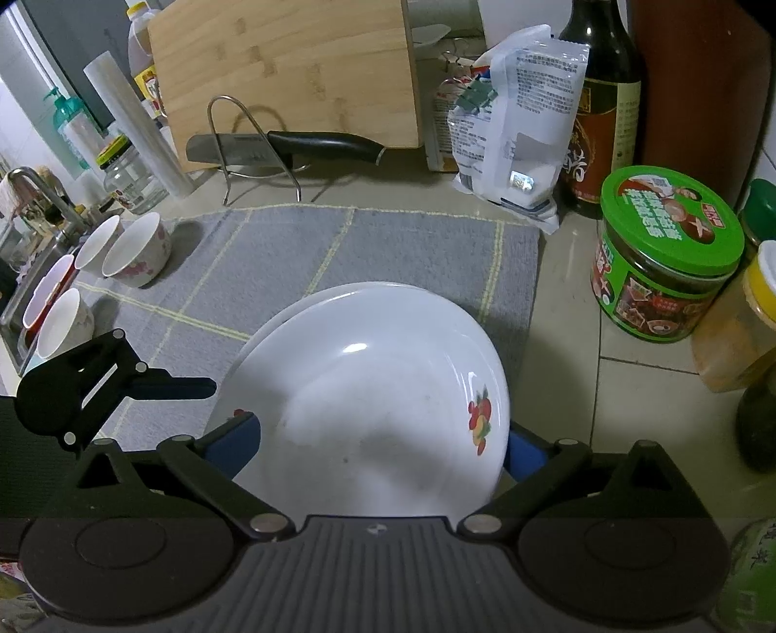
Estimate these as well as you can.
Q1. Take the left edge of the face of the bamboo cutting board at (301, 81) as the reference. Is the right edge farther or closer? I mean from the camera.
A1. Closer.

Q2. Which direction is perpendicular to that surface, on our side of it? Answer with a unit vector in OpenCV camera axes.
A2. x=-0.40, y=0.58, z=-0.71

